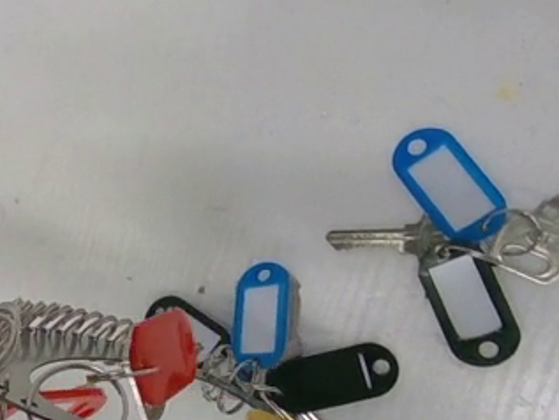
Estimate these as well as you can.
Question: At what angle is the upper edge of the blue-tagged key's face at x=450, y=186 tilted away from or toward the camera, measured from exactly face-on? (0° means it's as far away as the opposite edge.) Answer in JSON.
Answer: {"direction": "away", "degrees": 12}

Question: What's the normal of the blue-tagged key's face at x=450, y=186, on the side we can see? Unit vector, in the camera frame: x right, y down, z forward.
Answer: (-0.23, -0.19, -0.95)

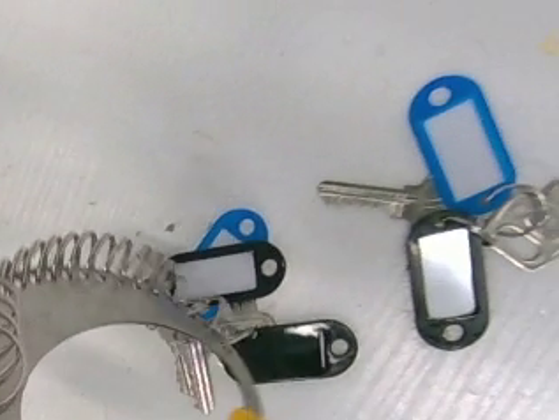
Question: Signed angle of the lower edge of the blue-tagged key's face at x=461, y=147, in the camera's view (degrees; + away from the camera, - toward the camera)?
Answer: -12

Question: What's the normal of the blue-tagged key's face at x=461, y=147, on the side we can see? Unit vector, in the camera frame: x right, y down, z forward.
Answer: (-0.08, -0.14, -0.99)

